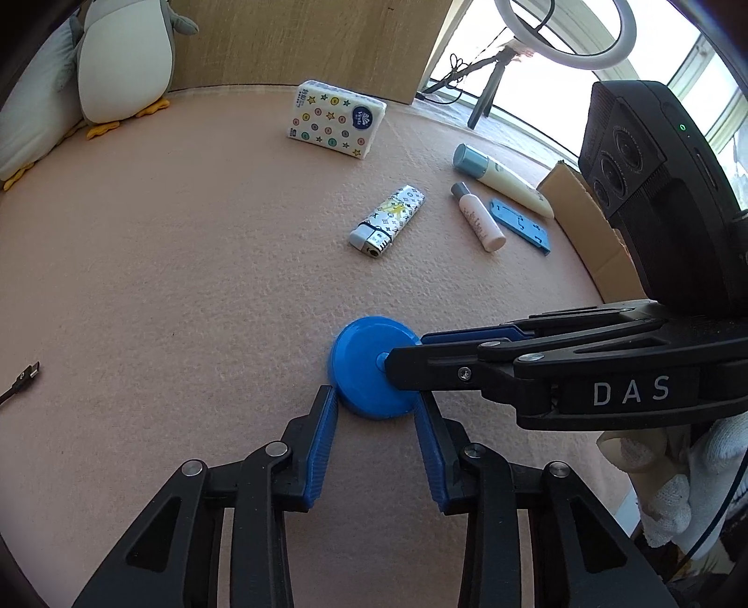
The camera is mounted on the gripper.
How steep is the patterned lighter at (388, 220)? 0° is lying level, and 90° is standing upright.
1°
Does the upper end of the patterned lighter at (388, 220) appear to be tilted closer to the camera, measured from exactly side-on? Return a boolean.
false
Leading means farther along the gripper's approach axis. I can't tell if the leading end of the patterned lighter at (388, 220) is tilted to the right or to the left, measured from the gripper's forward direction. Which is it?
right
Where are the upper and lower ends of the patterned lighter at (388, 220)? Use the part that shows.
(418, 189) and (358, 252)
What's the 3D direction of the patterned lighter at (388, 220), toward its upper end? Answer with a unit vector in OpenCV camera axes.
[0.48, -0.67, 0.57]
